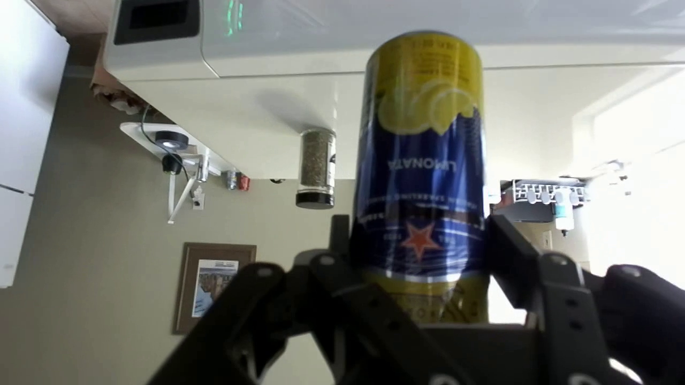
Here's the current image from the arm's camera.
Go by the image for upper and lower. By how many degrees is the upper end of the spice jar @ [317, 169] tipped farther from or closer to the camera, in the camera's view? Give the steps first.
Ends: upper [320, 128]; lower [314, 209]
Axis, lower to upper (right, down, forward): x=0.06, y=-0.98, z=0.18
Result: Farther by 14°

